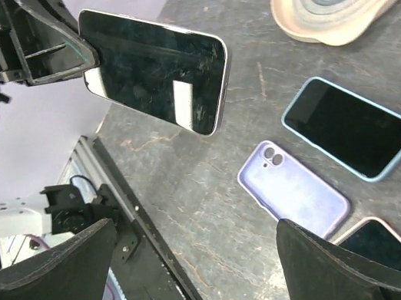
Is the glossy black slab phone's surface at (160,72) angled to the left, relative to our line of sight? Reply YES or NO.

YES

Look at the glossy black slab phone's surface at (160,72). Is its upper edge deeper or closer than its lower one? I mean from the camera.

closer

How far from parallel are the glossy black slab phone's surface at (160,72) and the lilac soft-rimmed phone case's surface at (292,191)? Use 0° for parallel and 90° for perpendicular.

37°

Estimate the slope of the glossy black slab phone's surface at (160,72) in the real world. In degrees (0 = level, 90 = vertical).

36°

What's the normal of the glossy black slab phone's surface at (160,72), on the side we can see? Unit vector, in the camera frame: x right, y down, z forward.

(-0.53, 0.34, -0.77)

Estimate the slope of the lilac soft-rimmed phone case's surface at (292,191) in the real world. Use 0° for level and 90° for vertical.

1°

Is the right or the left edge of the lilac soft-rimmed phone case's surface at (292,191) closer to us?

the right edge

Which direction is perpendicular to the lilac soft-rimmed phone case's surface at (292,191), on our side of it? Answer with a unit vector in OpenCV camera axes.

(-0.65, -0.29, -0.71)

